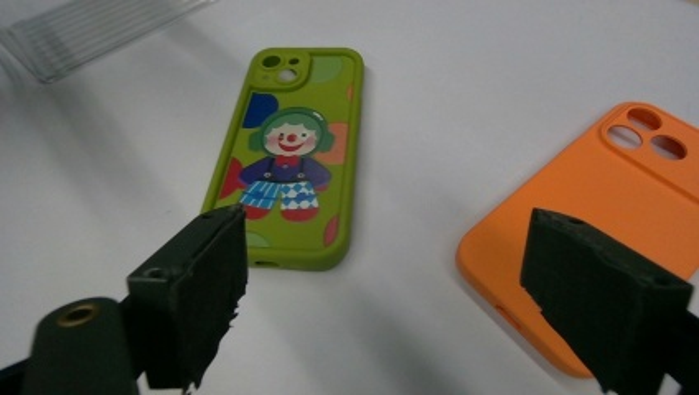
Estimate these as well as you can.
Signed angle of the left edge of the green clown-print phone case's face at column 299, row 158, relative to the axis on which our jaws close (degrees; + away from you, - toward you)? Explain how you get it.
Normal (right, down, forward): [-0.07, -0.52, -0.85]
Line between the fingertips: [1.00, 0.01, 0.01]
Result: 5
